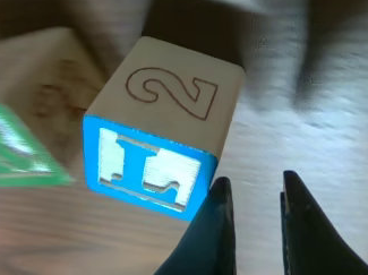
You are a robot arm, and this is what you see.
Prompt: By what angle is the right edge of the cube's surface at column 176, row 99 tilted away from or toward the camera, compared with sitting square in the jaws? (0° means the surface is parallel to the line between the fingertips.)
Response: Away from the camera by 12°.

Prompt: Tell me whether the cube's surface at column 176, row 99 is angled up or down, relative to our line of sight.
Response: Up.

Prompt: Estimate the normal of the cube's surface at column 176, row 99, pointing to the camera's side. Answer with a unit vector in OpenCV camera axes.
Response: (0.09, -0.53, -0.84)

